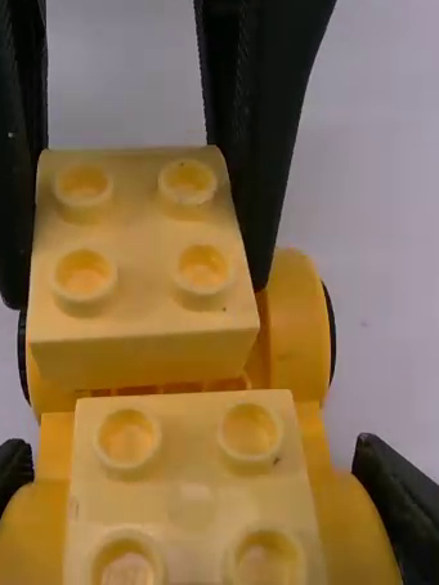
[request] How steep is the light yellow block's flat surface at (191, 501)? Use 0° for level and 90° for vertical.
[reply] 1 degree
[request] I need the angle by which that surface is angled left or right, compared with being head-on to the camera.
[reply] 2 degrees right
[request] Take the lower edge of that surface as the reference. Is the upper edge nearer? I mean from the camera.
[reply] No
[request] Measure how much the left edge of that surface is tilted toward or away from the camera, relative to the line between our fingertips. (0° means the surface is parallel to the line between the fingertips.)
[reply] 3 degrees toward the camera
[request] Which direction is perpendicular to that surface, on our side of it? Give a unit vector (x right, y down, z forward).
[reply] x=0.08, y=-0.56, z=-0.83
